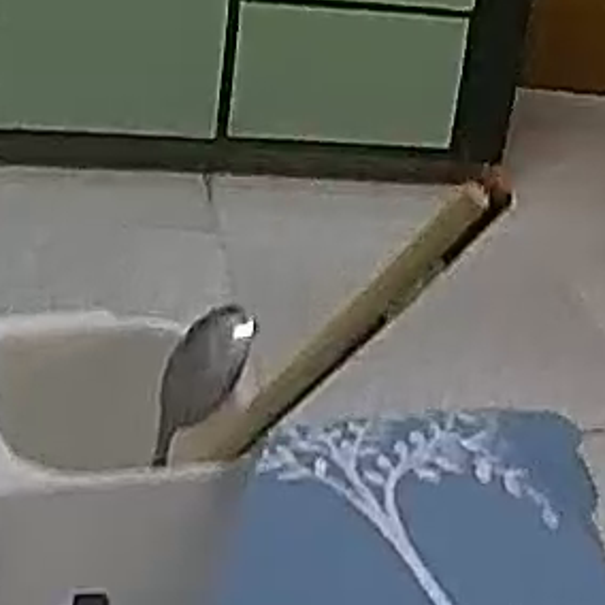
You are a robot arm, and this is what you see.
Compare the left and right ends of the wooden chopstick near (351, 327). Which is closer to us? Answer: the right end
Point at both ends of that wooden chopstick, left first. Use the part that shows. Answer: (192, 474) and (507, 177)
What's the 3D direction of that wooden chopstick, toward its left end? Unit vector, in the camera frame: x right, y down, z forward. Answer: x=-0.61, y=0.60, z=0.52
